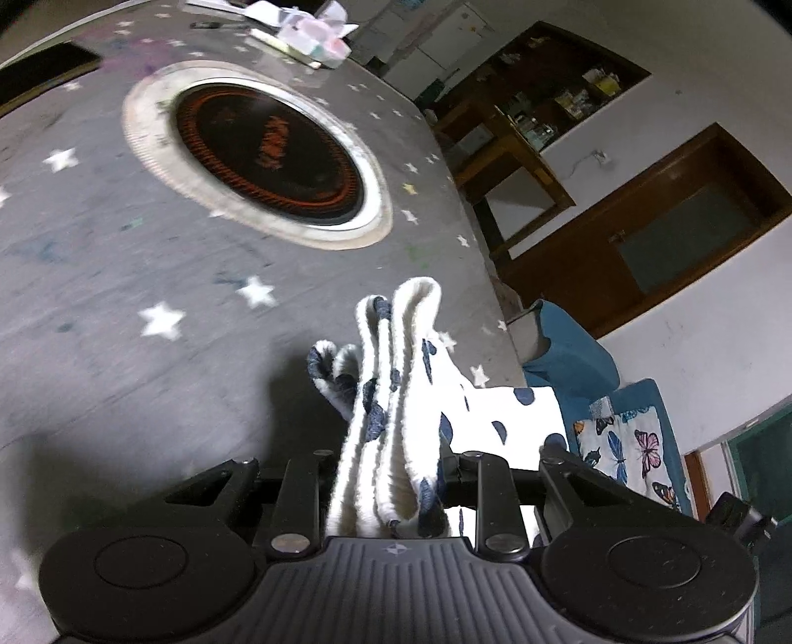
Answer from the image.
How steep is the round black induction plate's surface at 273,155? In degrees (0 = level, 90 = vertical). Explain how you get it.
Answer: Normal (right, down, forward): (0.66, -0.49, -0.57)
Up: (0.66, -0.49, -0.57)
Result: 0 degrees
